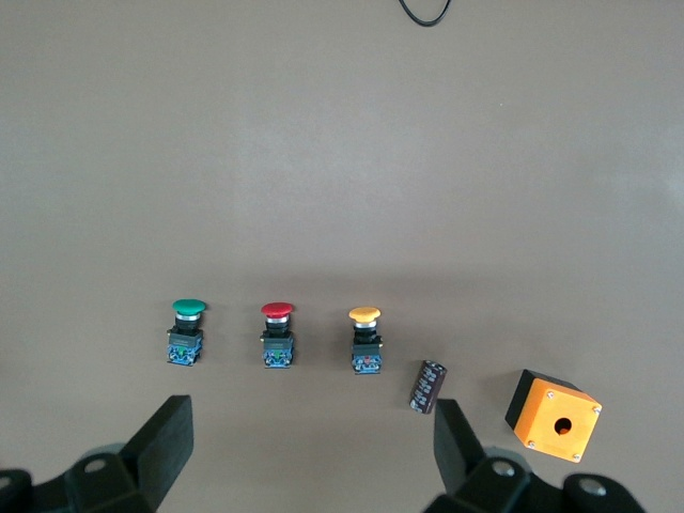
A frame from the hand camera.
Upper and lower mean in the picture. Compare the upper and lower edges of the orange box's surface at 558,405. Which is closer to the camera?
the upper edge
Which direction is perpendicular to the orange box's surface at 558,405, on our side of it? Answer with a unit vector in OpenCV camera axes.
x=-0.03, y=0.07, z=-1.00
